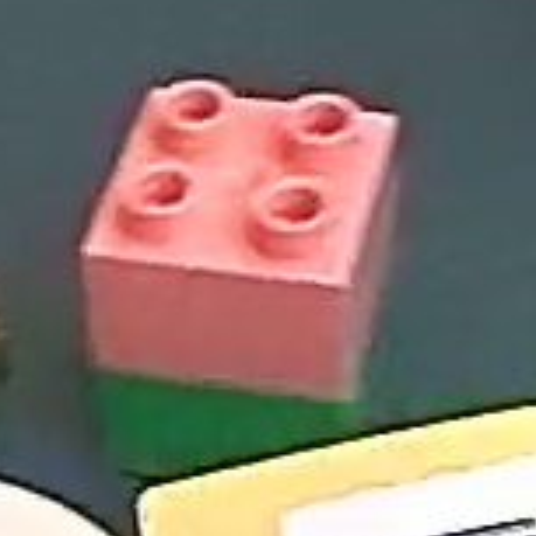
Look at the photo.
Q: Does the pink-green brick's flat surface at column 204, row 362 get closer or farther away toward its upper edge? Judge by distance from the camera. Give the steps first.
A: Normal (right, down, forward): [-0.23, 0.64, -0.73]
Result: Closer
